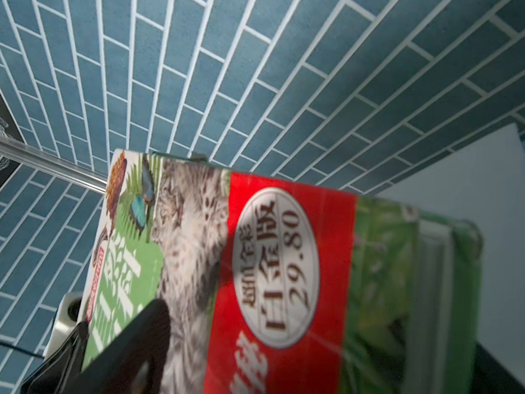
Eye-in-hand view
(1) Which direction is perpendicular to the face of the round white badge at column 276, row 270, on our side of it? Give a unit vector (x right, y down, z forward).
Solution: x=-0.68, y=-0.04, z=-0.73
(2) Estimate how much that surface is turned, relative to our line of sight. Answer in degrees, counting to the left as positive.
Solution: 40
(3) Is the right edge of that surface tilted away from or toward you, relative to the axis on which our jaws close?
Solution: toward
